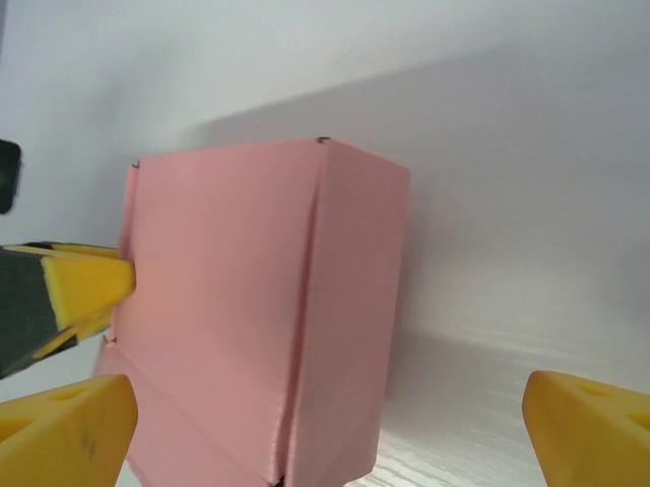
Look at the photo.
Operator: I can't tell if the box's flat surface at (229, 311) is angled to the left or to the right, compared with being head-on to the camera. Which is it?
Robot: to the left
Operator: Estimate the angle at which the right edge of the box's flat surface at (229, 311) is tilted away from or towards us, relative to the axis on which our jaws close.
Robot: towards us by 41 degrees
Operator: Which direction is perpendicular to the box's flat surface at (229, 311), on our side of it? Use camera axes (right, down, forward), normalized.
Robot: [-0.66, -0.11, -0.74]
